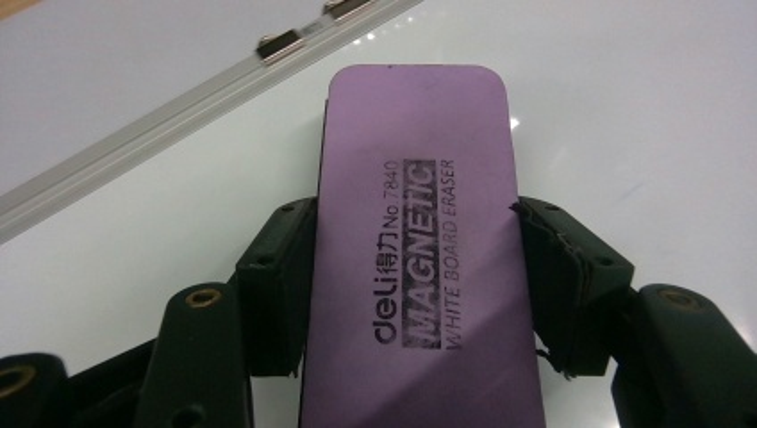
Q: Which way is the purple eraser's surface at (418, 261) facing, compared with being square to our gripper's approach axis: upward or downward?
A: up
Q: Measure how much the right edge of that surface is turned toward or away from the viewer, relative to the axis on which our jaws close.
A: toward by 1 degree
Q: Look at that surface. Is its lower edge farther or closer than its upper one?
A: closer
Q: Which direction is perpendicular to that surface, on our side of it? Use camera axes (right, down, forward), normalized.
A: x=-0.02, y=-0.36, z=-0.93
